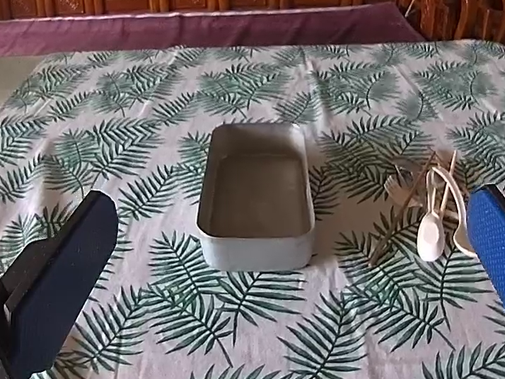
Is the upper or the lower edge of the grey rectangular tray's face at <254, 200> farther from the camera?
upper
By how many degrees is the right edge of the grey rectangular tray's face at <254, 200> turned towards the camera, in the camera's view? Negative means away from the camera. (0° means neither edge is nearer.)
3
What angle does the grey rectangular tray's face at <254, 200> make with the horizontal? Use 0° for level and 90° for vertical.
2°
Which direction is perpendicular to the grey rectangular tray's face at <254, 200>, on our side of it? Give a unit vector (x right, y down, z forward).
(-0.04, -0.72, -0.69)
